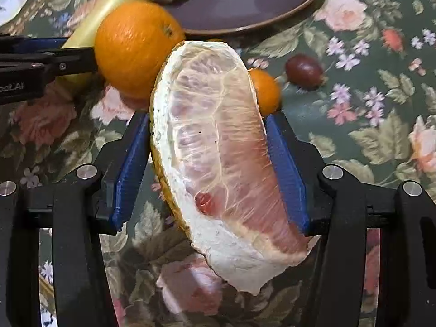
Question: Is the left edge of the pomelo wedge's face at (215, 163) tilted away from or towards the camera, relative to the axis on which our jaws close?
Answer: Towards.

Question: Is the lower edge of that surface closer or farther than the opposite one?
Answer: Closer.

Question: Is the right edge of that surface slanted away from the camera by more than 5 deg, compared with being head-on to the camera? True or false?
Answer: True.

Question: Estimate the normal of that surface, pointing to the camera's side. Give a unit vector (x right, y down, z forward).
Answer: (0.25, -0.31, -0.92)

